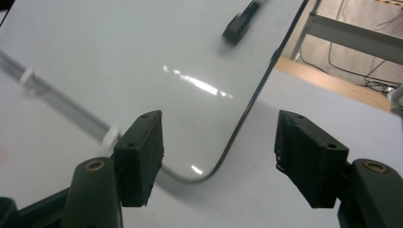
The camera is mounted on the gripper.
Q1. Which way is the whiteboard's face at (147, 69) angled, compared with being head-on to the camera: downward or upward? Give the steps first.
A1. Normal (right, down, forward): x=-0.29, y=-0.15, z=-0.95
Result: up

